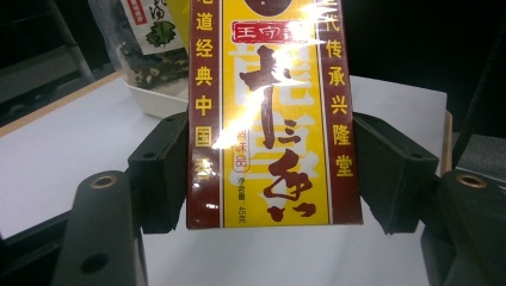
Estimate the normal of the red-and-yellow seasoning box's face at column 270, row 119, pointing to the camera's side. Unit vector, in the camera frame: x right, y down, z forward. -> x=0.05, y=-0.20, z=-0.98
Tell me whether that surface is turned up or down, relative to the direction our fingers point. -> Up
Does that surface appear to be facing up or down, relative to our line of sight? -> Up
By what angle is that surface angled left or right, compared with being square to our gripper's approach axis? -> Right by 3 degrees
